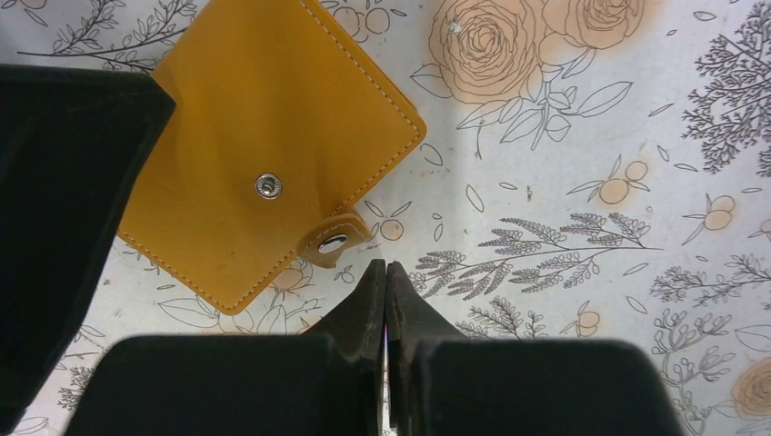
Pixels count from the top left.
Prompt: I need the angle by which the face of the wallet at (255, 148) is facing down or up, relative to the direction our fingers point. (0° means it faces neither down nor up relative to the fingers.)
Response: 27 deg up

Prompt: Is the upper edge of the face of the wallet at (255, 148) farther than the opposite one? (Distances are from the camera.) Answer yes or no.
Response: no

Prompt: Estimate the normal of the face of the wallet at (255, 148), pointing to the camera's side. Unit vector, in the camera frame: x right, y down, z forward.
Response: [0.02, 0.38, -0.92]

